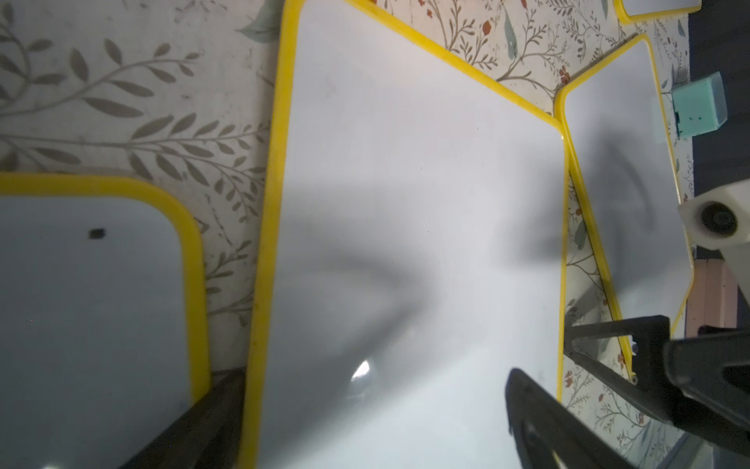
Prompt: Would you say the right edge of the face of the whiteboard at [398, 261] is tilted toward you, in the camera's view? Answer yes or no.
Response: no

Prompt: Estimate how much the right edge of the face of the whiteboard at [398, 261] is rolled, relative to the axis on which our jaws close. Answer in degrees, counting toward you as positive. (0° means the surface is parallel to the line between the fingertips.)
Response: -28

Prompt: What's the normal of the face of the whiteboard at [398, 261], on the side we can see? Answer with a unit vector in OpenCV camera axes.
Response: [0.47, 0.00, -0.88]

